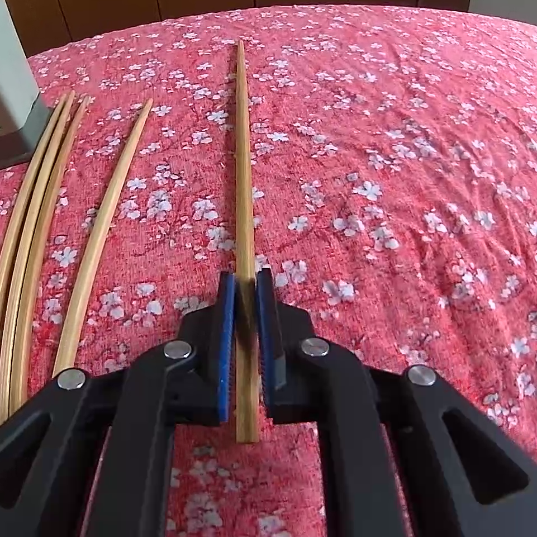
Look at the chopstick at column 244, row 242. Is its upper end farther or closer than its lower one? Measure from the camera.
Farther.
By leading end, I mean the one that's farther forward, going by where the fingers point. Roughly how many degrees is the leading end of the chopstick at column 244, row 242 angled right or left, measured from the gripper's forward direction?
Left by 1°.
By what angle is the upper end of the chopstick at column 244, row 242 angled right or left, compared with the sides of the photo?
Left by 1°.
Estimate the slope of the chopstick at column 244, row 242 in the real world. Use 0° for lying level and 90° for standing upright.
1°.
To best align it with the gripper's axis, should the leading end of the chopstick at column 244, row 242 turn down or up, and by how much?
Turn it down by 34°.
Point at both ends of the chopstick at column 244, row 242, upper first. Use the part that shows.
column 241, row 39 and column 249, row 442
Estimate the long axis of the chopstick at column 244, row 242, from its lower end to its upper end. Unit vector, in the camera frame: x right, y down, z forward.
(-0.06, -0.88, 0.48)
